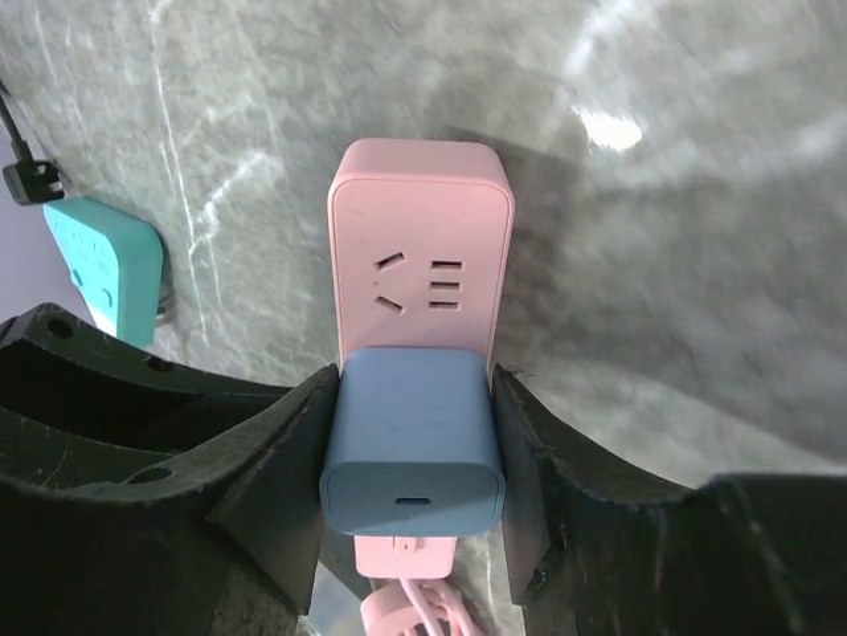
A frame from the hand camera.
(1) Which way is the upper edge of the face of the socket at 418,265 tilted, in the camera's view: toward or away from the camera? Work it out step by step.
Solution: Normal (right, down, forward): x=-0.02, y=0.61, z=-0.80
Result: toward the camera
